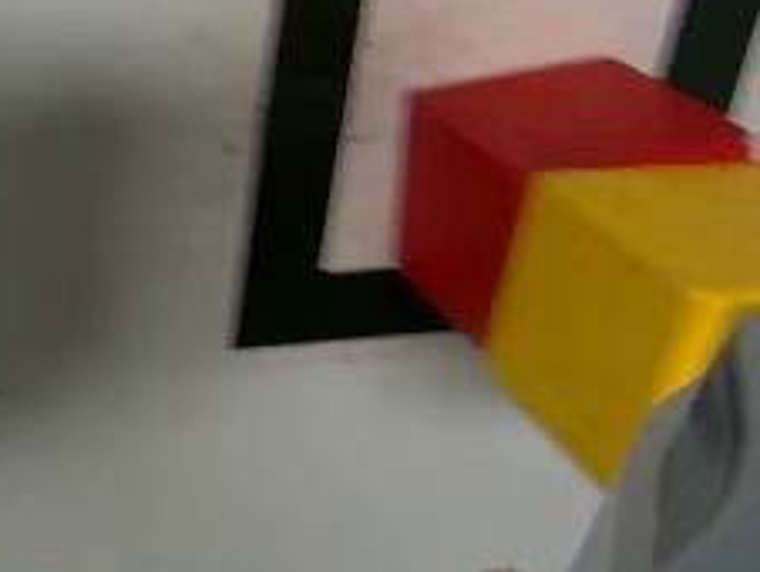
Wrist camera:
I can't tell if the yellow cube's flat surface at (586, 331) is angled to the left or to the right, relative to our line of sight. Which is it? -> to the left
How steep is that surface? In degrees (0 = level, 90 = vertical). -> 89°
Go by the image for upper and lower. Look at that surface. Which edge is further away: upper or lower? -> the lower edge
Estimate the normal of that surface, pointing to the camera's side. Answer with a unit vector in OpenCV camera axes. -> x=-0.88, y=0.10, z=-0.47
